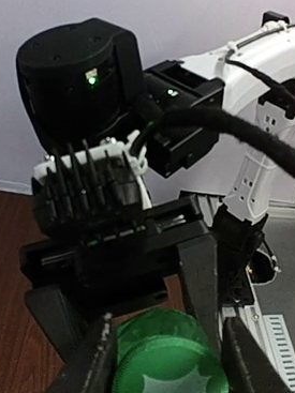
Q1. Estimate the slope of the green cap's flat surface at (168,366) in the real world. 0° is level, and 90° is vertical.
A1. 38 degrees

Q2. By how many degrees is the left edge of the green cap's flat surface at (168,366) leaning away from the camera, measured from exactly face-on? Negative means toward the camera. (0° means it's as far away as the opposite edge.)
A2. -7

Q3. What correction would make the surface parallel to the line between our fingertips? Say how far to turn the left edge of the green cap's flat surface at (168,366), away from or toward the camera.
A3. turn it 7 degrees away from the camera

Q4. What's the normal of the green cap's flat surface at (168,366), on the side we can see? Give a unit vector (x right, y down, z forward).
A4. (0.06, -0.24, -0.97)

